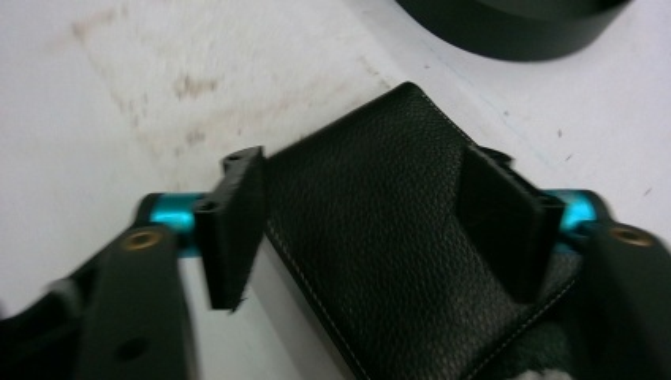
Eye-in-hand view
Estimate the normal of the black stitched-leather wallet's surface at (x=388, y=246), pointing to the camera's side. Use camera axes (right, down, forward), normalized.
[0.05, -0.40, -0.92]
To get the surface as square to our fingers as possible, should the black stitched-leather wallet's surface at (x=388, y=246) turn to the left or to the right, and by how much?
Turn it 3 degrees left
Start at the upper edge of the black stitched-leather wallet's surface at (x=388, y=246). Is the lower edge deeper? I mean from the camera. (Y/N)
N
